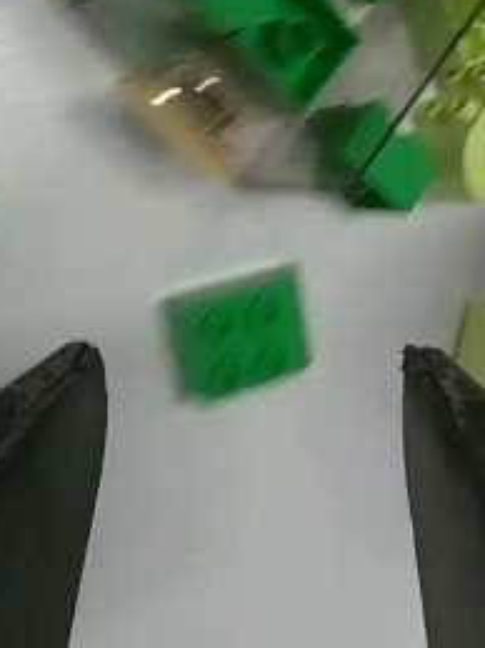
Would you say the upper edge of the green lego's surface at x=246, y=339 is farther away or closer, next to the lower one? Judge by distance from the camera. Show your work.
Normal (right, down, forward): (0.48, 0.15, -0.86)
Result: closer
